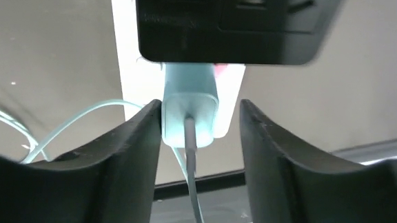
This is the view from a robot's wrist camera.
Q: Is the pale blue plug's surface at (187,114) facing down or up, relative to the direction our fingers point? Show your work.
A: Normal (right, down, forward): x=-0.02, y=0.59, z=-0.80
Fingers: x=0.02, y=-0.86, z=0.51
Result: up
